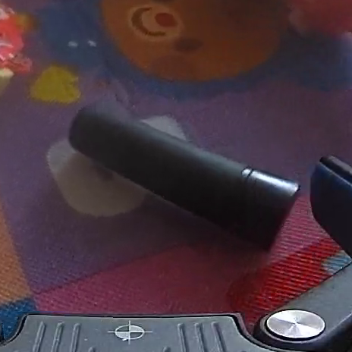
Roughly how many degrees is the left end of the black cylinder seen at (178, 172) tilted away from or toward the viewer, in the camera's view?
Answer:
away from the viewer by 18 degrees
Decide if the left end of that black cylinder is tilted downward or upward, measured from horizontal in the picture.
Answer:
upward
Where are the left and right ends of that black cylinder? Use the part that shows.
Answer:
(73, 119) and (285, 221)
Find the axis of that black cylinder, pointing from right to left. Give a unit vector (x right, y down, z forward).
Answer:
[-0.85, -0.42, 0.30]
